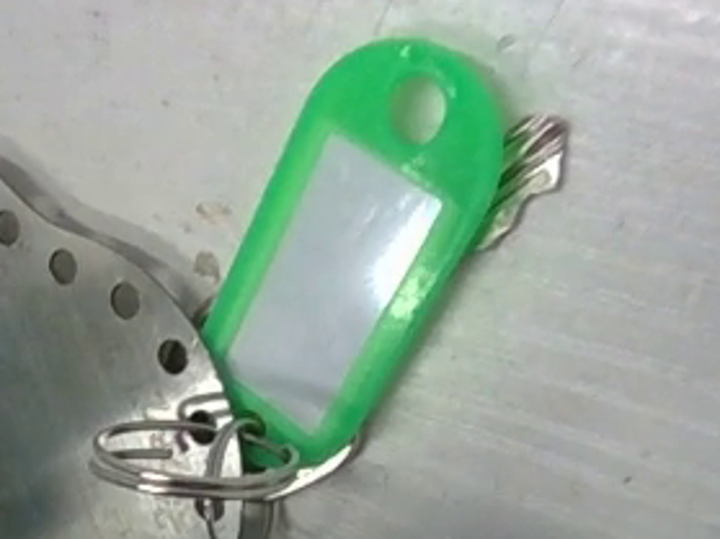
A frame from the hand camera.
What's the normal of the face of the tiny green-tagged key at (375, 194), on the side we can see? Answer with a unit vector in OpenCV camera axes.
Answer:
[-0.35, 0.07, -0.93]
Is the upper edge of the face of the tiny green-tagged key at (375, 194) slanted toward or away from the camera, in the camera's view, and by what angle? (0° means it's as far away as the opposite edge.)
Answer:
Toward the camera by 1°
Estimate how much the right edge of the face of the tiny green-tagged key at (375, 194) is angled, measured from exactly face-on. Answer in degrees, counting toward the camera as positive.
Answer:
20
